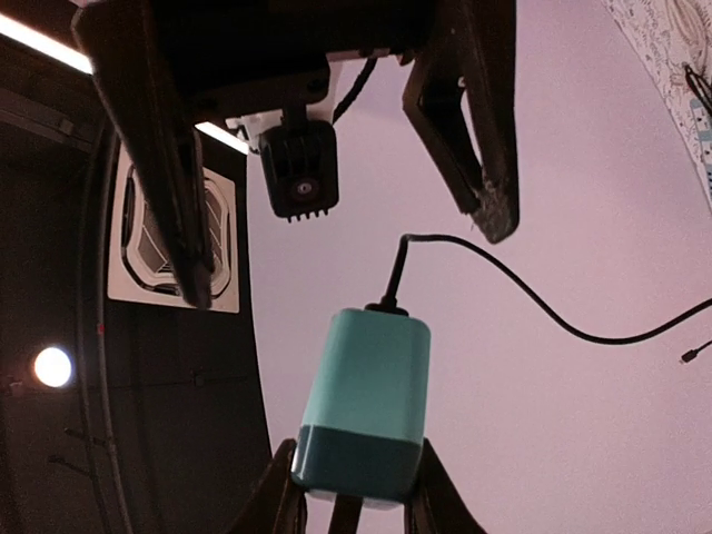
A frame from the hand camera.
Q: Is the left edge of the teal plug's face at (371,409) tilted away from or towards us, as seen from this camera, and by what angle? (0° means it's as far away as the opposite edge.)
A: towards by 4°
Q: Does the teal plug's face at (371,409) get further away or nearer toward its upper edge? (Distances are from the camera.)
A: further away
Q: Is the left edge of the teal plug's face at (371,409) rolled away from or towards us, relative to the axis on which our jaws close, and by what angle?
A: towards by 2°
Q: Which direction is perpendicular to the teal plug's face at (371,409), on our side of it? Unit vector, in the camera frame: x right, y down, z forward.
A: x=0.04, y=-0.55, z=-0.84
